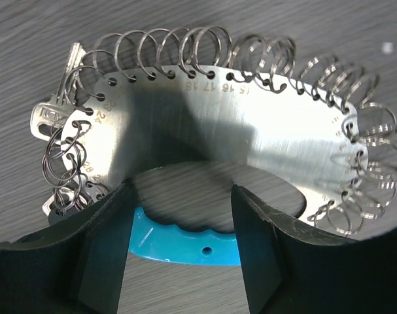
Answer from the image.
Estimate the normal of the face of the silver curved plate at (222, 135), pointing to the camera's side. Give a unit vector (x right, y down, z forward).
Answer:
x=0.08, y=0.38, z=-0.92
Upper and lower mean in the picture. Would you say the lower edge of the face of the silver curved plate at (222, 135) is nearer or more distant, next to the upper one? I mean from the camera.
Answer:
More distant.
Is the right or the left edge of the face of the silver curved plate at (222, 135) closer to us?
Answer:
Left.
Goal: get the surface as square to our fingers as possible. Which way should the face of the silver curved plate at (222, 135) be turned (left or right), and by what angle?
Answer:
Turn it 2° left.
